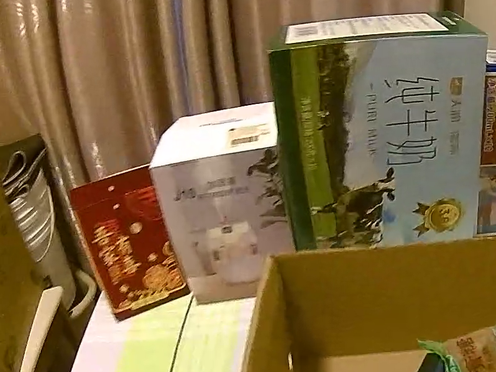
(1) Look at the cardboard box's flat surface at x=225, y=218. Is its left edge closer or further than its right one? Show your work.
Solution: Normal (right, down, forward): (-0.09, 0.47, -0.88)
Result: further
